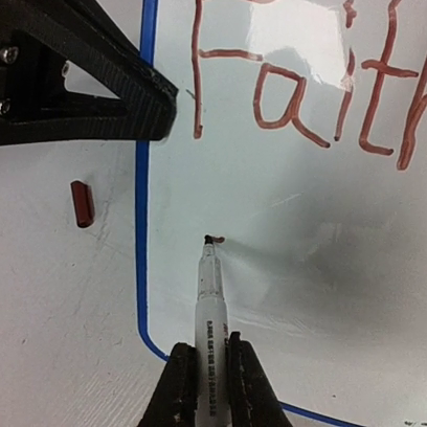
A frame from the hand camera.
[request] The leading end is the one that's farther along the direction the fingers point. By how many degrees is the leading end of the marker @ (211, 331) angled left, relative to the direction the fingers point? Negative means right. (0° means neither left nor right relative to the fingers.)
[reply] 1
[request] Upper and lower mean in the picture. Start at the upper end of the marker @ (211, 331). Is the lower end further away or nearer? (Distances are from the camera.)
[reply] Nearer
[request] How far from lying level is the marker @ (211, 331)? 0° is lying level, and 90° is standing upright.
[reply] 31°
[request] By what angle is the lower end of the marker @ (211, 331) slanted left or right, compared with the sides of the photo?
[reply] Right by 1°
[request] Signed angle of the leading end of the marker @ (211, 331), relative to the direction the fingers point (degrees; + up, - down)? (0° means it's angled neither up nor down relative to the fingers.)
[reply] -2
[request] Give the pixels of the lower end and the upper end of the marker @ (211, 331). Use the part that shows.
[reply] (213, 426) and (209, 235)
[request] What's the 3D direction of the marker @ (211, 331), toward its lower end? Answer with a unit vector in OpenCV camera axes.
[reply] x=0.02, y=0.51, z=-0.86
